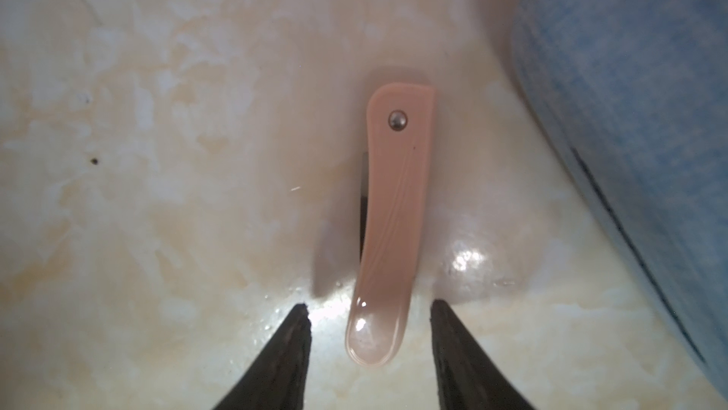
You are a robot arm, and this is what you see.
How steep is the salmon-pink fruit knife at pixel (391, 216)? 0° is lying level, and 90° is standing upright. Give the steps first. Ends: upper (405, 83); lower (375, 367)
Axis, lower to upper (right, down, forward): x=0.09, y=-0.96, z=-0.25
Up: x=-0.07, y=0.32, z=-0.95
Result: 4°
